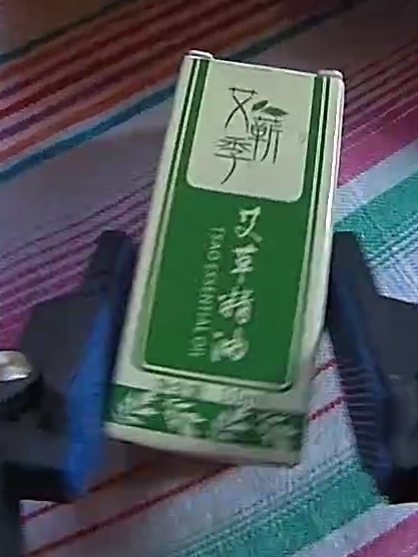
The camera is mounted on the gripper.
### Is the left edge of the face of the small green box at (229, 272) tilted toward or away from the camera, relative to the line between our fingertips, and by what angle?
0°

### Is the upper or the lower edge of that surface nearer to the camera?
lower

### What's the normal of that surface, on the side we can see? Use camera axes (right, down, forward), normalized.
x=-0.01, y=-0.18, z=-0.98

